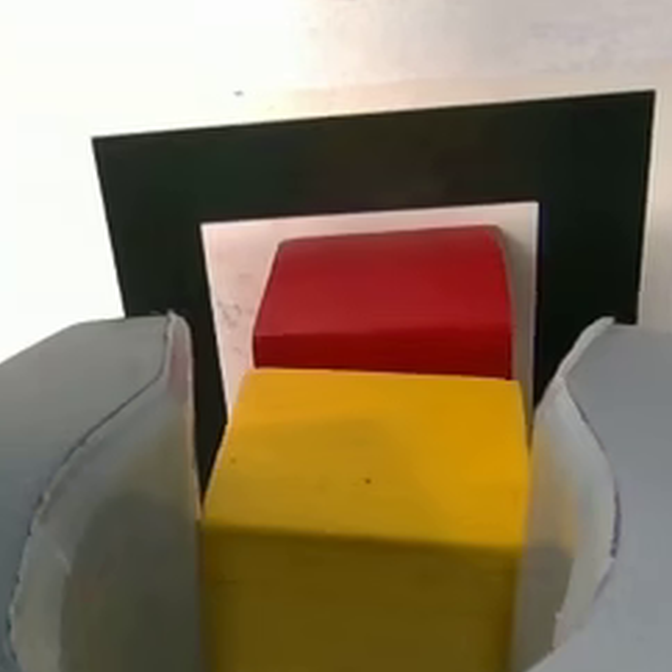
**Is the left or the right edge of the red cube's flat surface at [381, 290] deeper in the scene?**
Left

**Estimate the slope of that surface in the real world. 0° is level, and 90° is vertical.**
88 deg

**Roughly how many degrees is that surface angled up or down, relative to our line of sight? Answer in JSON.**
{"direction": "up", "degrees": 62}

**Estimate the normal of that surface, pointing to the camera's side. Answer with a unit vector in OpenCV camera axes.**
[-0.11, -0.86, -0.49]

